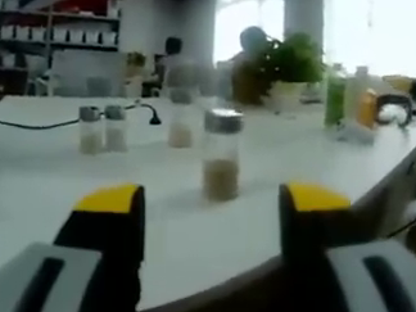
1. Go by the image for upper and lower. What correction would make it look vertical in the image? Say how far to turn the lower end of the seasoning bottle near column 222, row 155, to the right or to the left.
turn it right by 3°
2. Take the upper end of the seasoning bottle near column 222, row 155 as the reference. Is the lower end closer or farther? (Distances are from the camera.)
farther
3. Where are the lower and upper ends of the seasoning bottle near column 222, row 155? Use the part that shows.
column 219, row 200 and column 224, row 109
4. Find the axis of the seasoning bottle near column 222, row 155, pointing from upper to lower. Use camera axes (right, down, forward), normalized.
[-0.04, 0.94, 0.34]
